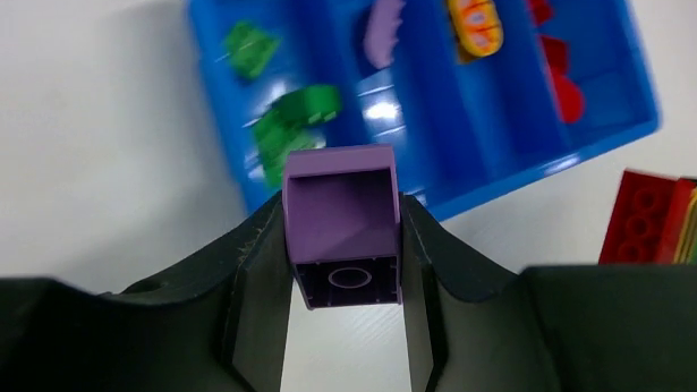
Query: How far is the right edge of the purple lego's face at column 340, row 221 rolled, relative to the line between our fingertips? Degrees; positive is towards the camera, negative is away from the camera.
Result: -1
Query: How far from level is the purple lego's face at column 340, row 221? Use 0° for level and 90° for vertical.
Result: 24°
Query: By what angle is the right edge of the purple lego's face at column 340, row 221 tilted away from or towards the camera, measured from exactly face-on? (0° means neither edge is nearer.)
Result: 3° towards the camera
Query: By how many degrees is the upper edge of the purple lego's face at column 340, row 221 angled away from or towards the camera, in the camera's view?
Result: 7° away from the camera
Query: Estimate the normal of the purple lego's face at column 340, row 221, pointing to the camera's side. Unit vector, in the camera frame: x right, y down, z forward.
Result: [-0.03, -0.17, -0.98]
